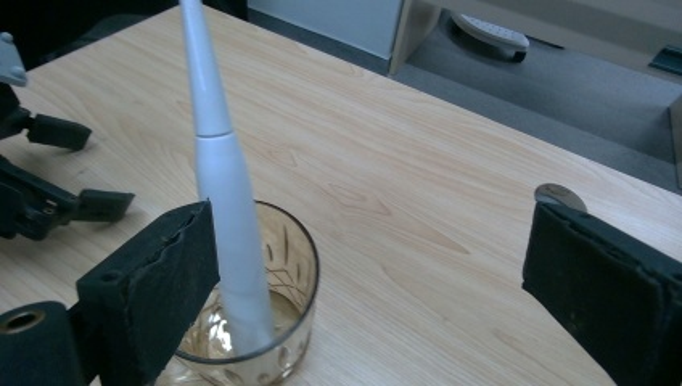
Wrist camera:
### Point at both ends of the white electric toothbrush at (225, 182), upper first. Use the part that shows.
(189, 0) and (258, 350)

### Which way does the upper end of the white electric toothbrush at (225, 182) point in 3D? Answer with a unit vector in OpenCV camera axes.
x=-0.07, y=-0.93, z=-0.36

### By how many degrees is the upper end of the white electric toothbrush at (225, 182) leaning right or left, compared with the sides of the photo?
left by 11 degrees

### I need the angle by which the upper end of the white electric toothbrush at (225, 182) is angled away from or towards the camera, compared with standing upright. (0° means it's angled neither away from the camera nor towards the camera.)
away from the camera by 32 degrees

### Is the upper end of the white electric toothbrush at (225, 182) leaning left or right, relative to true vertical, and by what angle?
right by 4 degrees

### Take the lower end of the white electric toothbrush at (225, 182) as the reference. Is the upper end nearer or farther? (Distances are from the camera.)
nearer

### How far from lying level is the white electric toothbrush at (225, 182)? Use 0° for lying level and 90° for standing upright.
58 degrees

